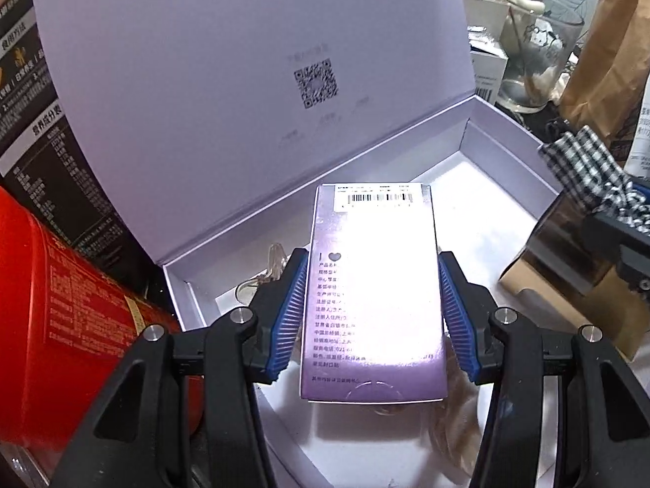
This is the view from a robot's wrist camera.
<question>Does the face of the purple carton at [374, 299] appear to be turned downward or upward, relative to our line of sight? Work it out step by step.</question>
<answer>Normal (right, down, forward): x=-0.13, y=-0.36, z=-0.92
Result: upward</answer>
